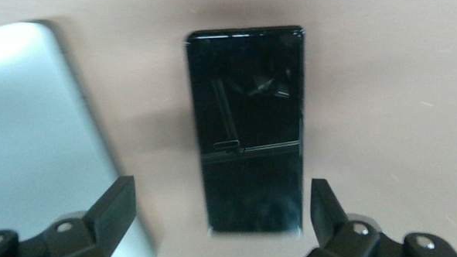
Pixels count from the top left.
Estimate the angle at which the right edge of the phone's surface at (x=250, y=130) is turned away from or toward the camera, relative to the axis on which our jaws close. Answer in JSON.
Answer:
{"direction": "toward", "degrees": 1}
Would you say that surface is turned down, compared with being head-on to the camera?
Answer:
yep
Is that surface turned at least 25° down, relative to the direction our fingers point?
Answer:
nope
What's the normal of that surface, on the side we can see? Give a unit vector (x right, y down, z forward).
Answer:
x=-0.05, y=0.52, z=-0.86
